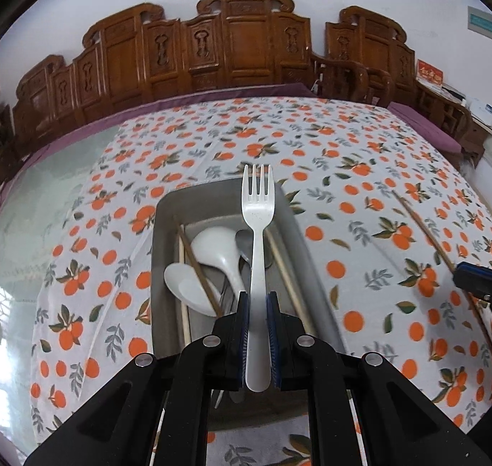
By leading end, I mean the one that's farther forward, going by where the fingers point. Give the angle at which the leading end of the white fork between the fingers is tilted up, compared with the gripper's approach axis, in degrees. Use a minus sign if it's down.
44
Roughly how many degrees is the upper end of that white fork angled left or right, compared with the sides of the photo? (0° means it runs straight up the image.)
0 deg
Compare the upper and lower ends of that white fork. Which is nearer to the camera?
lower
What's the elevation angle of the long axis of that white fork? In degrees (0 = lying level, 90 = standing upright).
5 deg
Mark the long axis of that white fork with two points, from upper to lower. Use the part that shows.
(x=259, y=165) and (x=258, y=391)
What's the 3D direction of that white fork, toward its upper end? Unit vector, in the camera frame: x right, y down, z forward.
x=0.03, y=-0.83, z=0.55
